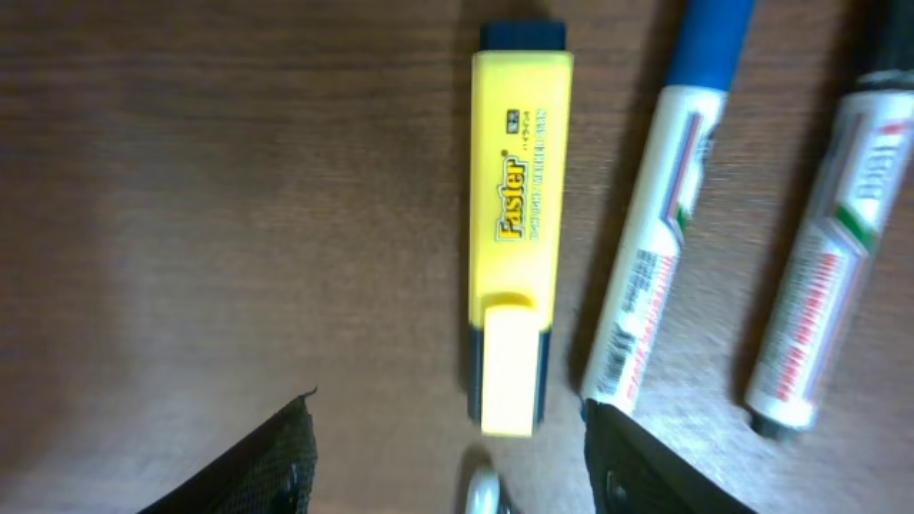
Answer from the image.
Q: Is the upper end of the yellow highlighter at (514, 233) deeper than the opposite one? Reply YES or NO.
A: NO
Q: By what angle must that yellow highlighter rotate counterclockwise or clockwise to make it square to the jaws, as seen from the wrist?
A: Turn it 1° counterclockwise.
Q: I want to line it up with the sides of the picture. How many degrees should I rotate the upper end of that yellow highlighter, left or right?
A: Turn it 3° left.
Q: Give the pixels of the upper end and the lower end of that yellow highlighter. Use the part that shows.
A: (526, 21) and (501, 435)
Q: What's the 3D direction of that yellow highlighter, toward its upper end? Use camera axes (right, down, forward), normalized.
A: [0.03, -0.97, -0.25]
